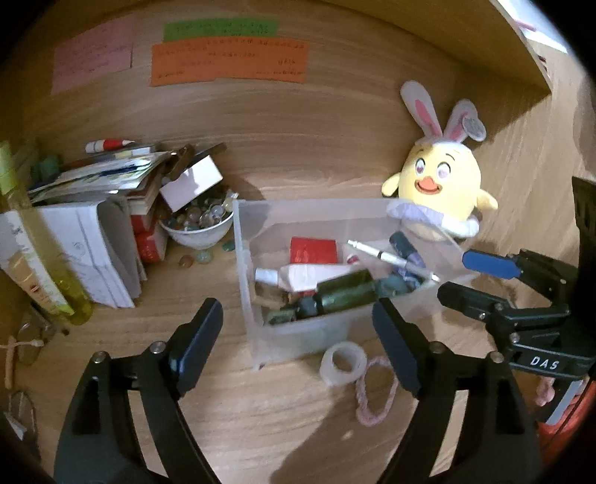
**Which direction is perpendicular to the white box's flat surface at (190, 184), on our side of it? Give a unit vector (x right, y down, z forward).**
[0.37, 0.37, -0.85]

